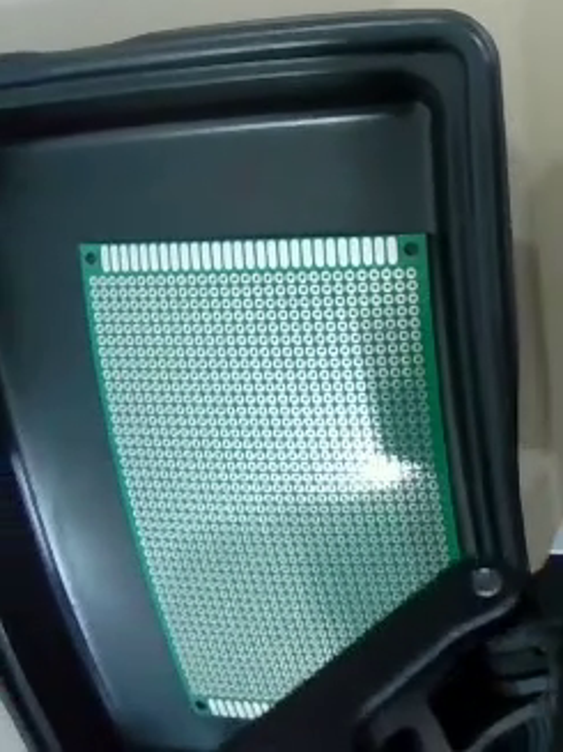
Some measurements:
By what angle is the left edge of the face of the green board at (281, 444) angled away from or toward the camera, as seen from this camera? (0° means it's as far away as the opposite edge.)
16° away
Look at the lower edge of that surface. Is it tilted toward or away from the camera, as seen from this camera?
away
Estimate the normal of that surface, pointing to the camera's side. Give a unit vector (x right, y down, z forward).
x=-0.26, y=0.29, z=-0.92
